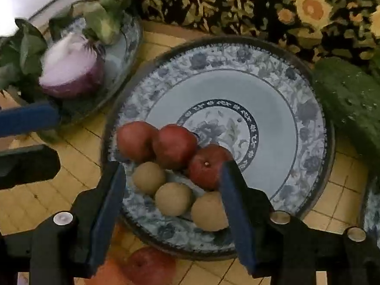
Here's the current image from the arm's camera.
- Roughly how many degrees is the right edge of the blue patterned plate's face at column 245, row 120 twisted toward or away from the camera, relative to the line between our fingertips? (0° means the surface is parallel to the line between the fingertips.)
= Toward the camera by 23°.
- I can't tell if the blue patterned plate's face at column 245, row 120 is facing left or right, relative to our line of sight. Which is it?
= Left.
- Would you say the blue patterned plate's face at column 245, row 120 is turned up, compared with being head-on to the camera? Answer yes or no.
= Yes.
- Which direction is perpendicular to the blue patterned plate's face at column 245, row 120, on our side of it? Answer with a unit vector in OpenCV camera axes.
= [-0.33, -0.33, -0.88]
